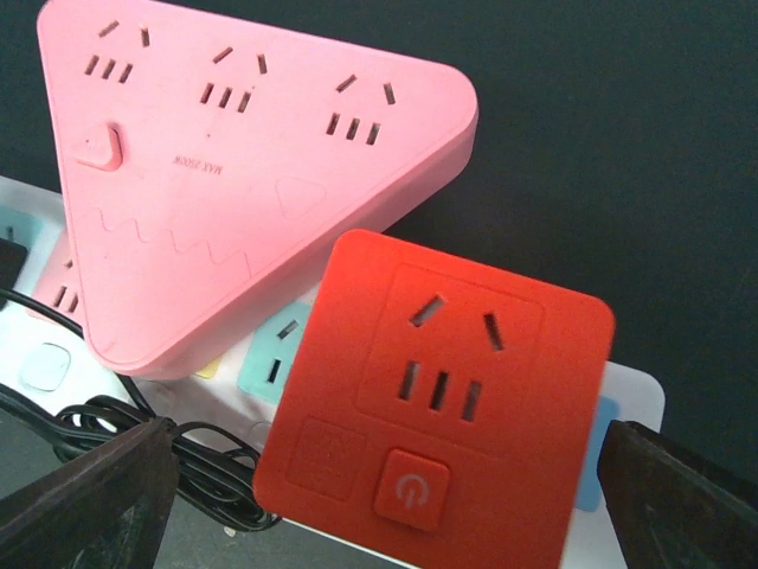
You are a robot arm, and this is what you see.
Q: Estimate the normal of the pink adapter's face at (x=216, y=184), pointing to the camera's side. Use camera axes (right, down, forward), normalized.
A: [-0.05, -0.23, -0.97]
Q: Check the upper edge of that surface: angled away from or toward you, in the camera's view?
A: away
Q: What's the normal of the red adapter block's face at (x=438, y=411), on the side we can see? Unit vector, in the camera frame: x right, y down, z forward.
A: [-0.06, -0.22, -0.97]
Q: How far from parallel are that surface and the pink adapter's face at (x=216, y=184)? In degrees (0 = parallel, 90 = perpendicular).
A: 1 deg
